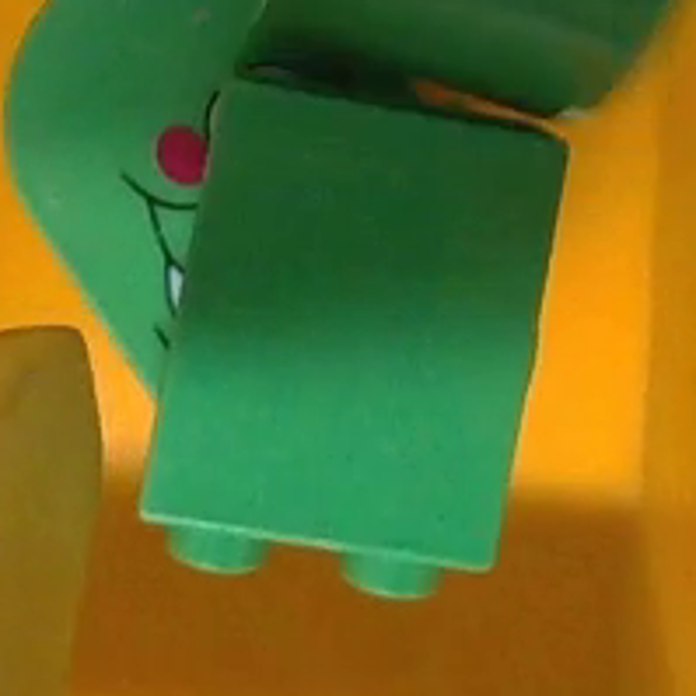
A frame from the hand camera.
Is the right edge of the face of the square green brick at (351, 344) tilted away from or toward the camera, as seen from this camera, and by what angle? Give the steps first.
Normal (right, down, forward): [0.04, 0.27, -0.96]
Result: Away by 2°

